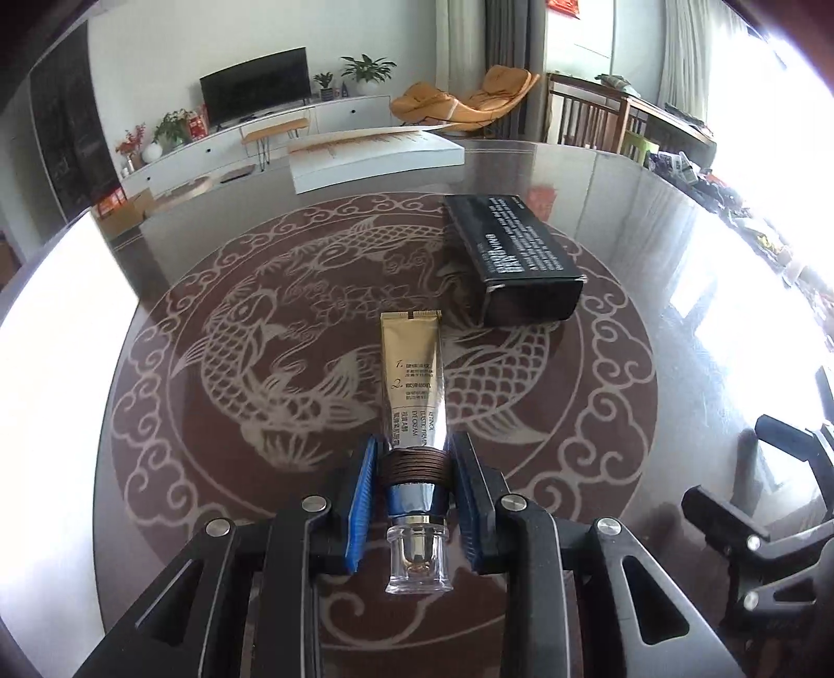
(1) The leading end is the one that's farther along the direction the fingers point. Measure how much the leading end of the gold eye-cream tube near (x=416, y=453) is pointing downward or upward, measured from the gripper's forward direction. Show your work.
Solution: Ends: upper (x=412, y=311); lower (x=419, y=593)
Axis, lower to upper (right, down, forward): (-0.03, -0.79, 0.61)
Fingers: (-0.03, -0.20, 0.98)
Result: up by 41 deg
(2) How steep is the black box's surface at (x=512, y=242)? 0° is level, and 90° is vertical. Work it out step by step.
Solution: Normal (right, down, forward): (-0.01, -0.65, -0.76)
Up: (-0.01, -0.66, -0.75)
Result: 1 deg
